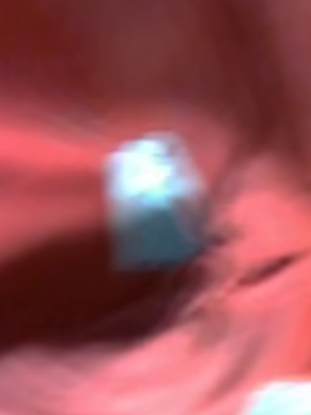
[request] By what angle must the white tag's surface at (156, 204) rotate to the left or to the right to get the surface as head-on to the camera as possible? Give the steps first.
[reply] Normal (right, down, forward): [-0.14, 0.16, -0.98]
Result: Turn it right by 8°.
